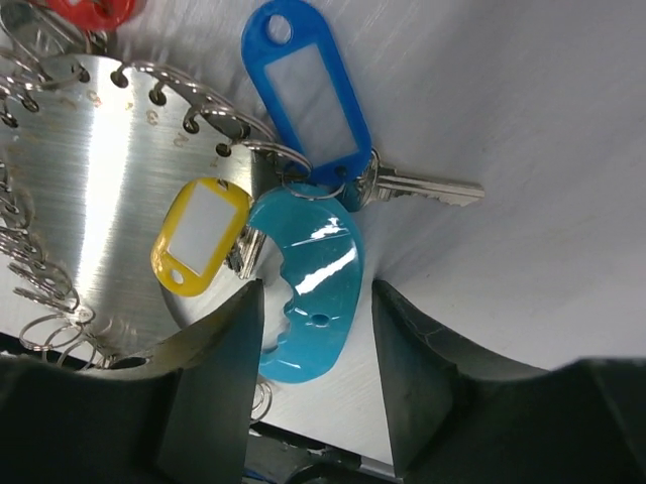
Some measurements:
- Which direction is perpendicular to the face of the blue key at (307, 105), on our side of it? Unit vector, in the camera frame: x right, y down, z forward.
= [-0.07, 0.67, -0.74]
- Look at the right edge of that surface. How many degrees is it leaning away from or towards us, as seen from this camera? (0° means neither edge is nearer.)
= 6 degrees towards
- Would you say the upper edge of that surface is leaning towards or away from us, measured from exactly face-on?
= Towards
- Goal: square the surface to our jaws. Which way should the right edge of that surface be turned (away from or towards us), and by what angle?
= Turn it 4 degrees away from us
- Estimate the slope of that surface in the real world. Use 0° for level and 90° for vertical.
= 1 degree
